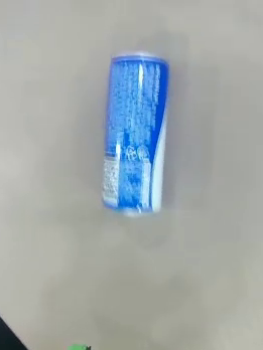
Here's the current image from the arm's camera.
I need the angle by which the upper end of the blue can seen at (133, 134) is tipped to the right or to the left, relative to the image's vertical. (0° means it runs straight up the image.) To the right by 4 degrees.
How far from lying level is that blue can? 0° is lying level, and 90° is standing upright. 2 degrees.
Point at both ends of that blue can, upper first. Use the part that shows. (140, 54) and (128, 214)
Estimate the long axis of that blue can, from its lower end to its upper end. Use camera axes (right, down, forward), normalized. x=0.06, y=-1.00, z=-0.06
